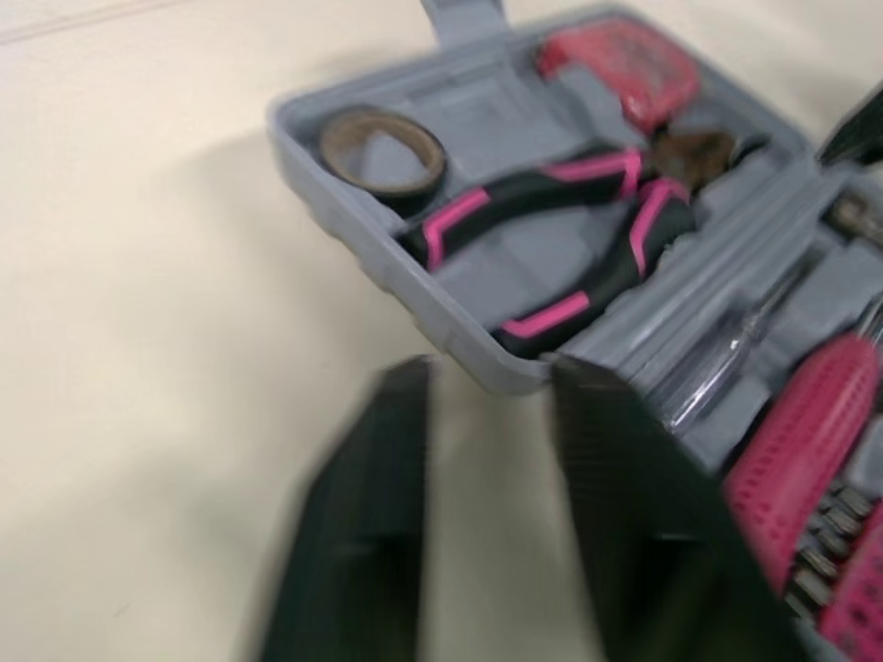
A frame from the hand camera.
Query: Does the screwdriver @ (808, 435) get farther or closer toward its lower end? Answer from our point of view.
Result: closer
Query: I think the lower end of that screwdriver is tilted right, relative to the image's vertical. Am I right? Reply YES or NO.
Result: NO
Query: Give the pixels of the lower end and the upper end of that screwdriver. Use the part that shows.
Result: (737, 568) and (882, 295)
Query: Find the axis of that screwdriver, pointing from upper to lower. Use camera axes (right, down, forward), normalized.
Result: [-0.68, 0.55, -0.48]
